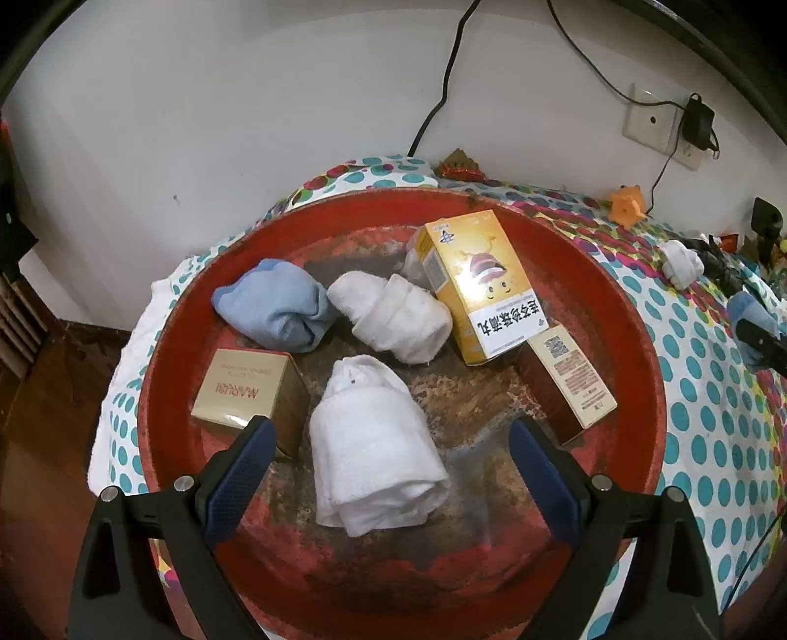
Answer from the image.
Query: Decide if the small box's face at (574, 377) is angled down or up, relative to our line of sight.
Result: up
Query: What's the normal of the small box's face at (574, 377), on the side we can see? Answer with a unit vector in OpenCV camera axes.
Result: [-0.09, -0.63, -0.77]
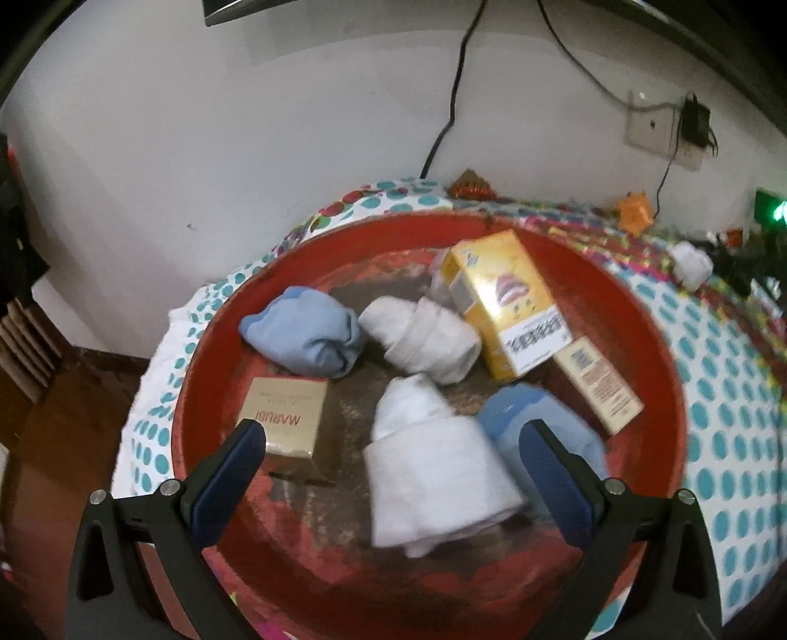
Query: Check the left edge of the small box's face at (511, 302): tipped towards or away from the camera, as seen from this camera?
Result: towards the camera
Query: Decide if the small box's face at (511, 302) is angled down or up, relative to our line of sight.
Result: up
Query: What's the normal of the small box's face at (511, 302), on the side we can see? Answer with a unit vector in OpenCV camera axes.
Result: [0.10, -0.31, -0.95]
